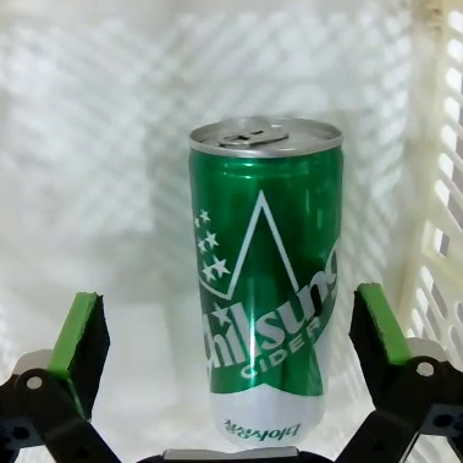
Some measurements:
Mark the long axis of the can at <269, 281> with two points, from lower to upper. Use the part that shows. <267, 446> and <267, 116>
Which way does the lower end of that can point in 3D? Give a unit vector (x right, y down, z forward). x=0.03, y=0.94, z=0.35
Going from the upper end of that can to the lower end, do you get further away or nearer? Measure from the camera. Further away.
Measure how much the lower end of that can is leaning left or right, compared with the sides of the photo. 0°.
